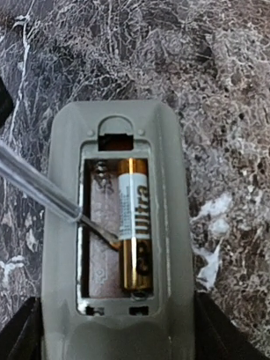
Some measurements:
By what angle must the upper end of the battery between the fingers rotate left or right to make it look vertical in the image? turn it 1 deg right
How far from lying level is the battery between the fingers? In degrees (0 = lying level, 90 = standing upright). 6 deg
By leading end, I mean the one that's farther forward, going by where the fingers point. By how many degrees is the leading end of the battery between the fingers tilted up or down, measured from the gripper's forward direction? 44 deg up
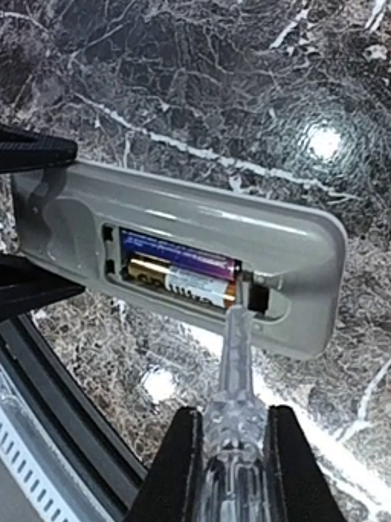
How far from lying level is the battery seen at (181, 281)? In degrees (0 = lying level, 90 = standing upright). 8 deg
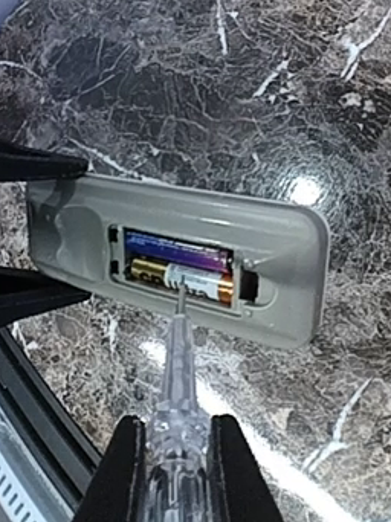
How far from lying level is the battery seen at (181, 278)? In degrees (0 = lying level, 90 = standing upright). 3 deg
